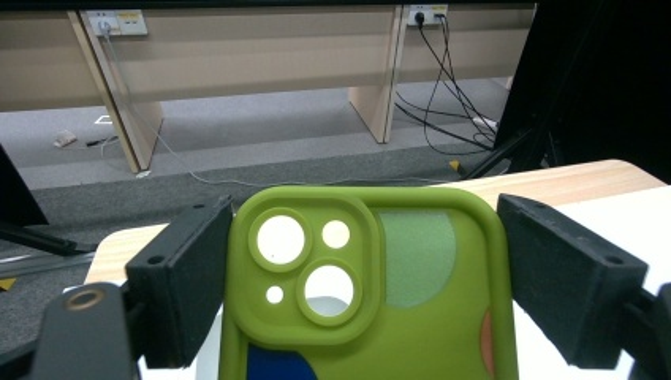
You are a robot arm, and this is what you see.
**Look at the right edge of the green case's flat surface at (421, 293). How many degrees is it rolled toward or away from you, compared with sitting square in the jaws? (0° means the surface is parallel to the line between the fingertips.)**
3° away

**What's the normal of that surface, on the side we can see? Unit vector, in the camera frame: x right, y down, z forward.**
(0.05, -0.15, -0.99)

